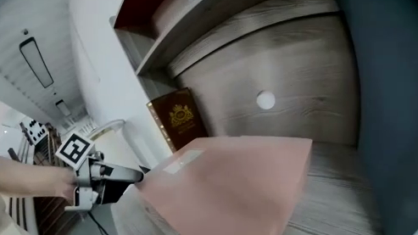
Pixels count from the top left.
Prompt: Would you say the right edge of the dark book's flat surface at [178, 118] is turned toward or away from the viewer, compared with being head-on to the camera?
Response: Away

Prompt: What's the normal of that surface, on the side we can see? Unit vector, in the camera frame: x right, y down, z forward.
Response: (0.66, -0.14, -0.74)

